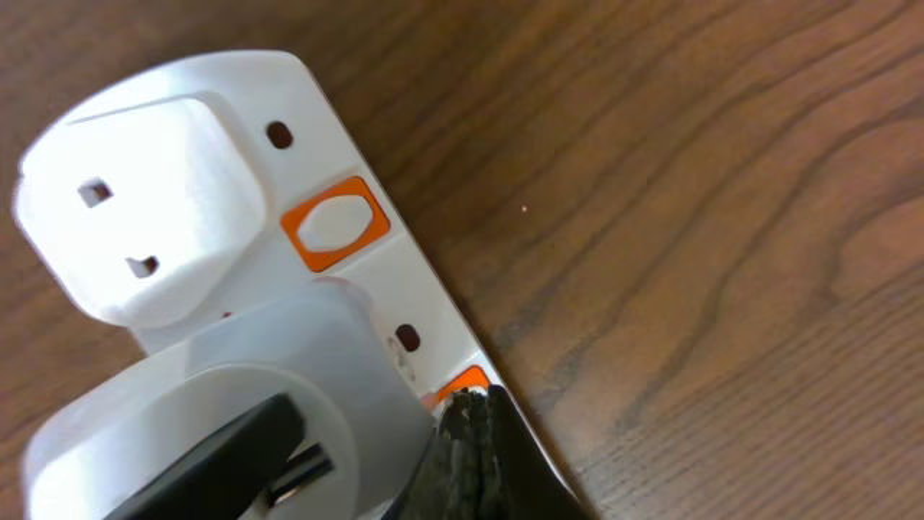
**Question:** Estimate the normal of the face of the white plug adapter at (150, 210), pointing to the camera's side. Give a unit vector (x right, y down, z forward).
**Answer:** [0.08, 0.07, -0.99]

